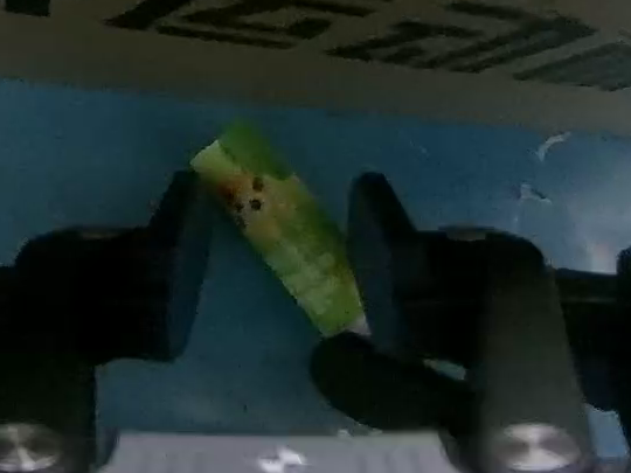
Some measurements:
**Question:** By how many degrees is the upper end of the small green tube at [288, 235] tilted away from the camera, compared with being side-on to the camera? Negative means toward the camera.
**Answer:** -6

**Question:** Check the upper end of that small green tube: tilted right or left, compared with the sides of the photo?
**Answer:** left

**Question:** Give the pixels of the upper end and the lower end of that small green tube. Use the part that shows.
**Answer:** [219, 132] and [359, 336]

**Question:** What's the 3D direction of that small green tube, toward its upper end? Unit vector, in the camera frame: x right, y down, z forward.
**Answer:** (-0.56, -0.82, -0.12)

